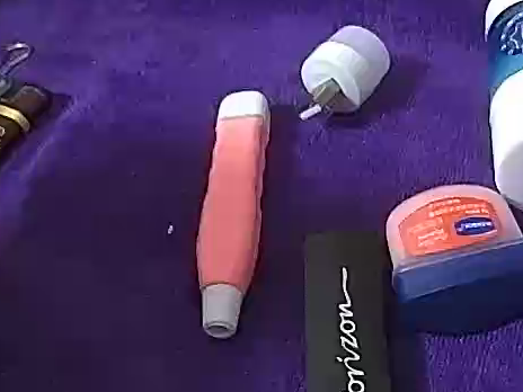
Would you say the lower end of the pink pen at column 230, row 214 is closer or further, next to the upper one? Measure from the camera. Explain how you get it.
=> Ends: lower column 217, row 338; upper column 247, row 90
Axis, upper to lower (right, down, forward): x=-0.07, y=0.77, z=-0.63
Result: Closer.
